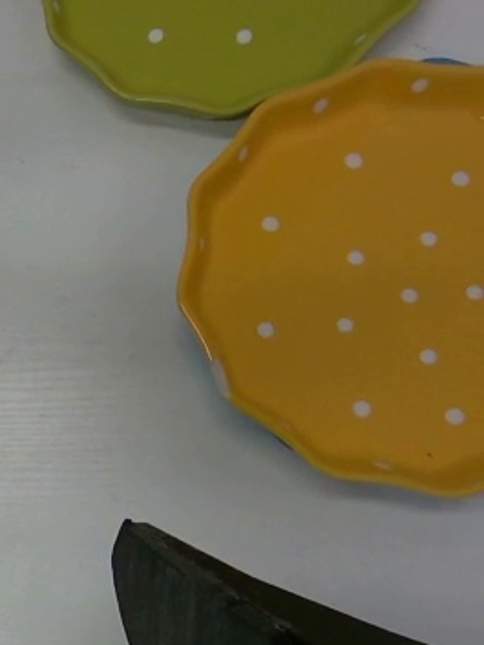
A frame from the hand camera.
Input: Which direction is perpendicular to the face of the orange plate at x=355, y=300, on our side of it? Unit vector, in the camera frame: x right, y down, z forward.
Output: [0.29, -0.27, -0.92]
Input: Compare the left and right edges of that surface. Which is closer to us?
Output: left
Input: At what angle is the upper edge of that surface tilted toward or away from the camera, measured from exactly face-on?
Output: 18 deg away
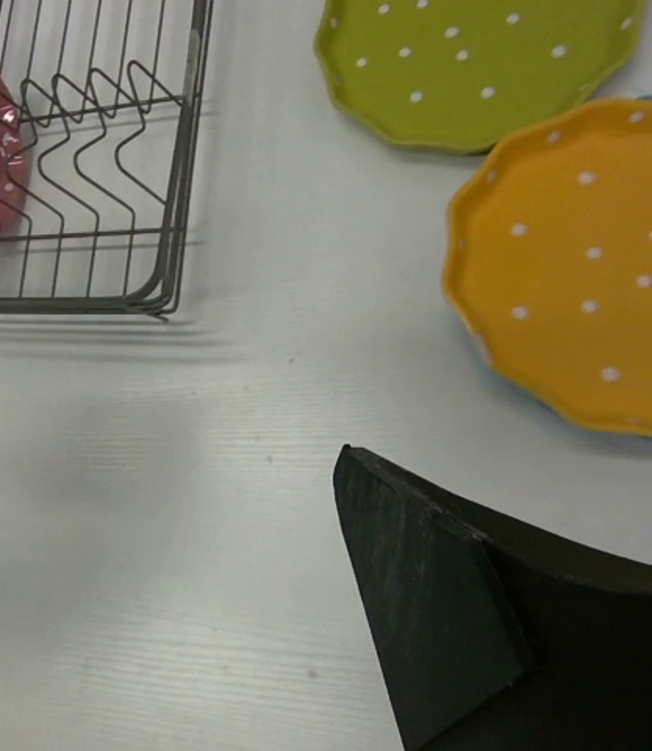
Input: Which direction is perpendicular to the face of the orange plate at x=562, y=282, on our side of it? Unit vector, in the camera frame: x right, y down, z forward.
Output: [0.03, -0.25, -0.97]
